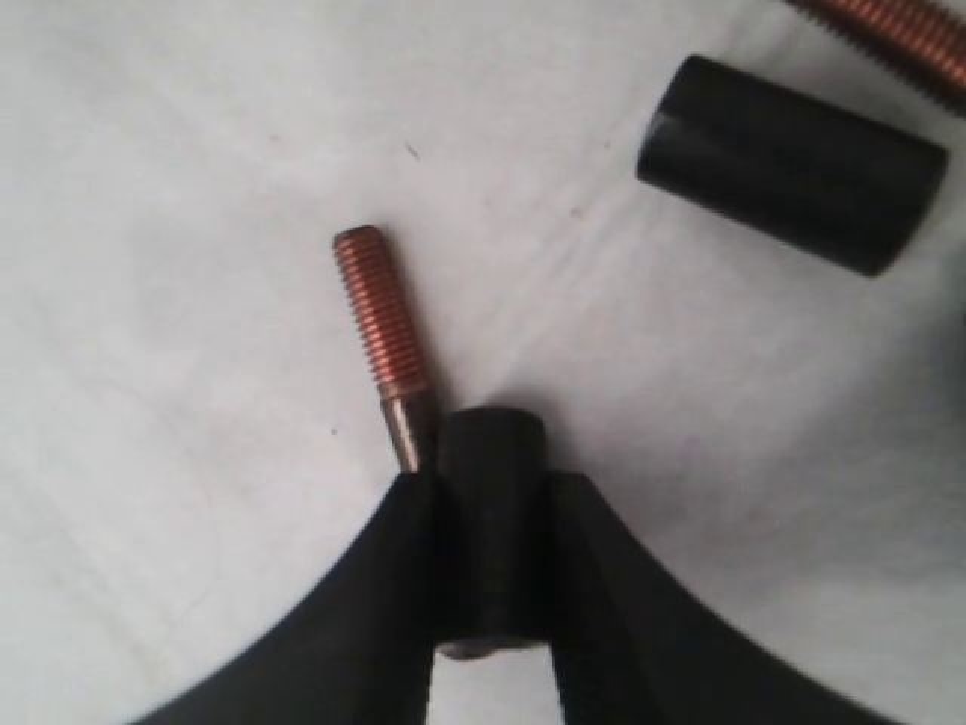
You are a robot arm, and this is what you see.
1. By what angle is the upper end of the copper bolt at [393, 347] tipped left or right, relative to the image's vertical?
left by 17°
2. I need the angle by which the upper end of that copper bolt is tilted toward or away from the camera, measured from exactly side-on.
toward by 6°
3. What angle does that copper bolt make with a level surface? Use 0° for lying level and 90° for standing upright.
0°
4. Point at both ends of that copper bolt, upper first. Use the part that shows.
[357, 228] and [428, 467]
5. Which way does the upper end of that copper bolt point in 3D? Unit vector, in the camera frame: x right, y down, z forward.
(-0.27, -0.95, -0.15)
